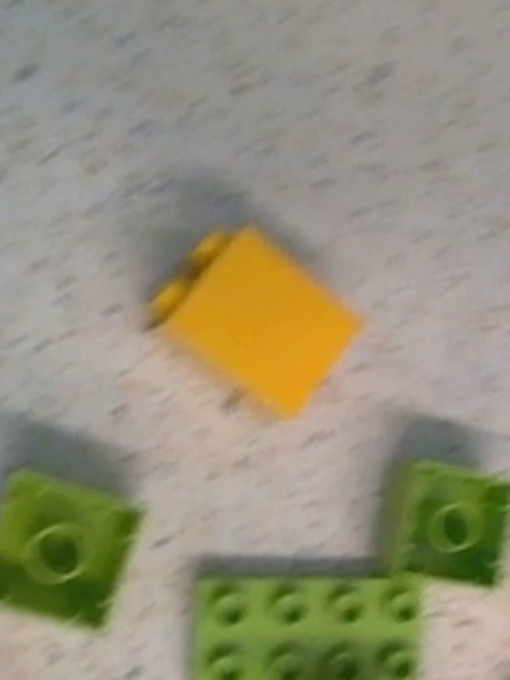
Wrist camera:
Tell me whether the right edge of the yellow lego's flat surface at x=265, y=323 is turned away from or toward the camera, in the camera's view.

away from the camera

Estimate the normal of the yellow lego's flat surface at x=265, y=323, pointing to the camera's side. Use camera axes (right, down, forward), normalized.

x=0.22, y=-0.06, z=-0.97

